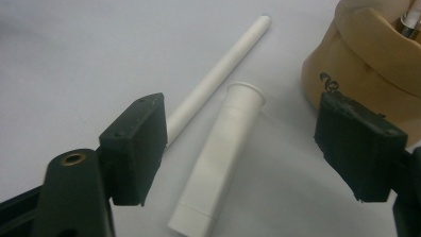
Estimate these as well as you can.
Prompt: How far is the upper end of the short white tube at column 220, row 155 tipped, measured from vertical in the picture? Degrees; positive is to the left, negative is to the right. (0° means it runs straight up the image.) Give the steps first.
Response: Ends: upper column 250, row 85; lower column 186, row 235
Result: -23

